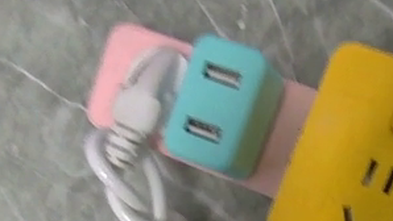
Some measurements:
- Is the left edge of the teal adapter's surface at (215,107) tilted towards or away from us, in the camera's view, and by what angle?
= away by 15°
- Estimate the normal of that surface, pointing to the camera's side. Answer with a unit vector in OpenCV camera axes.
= (-0.29, -0.16, -0.94)
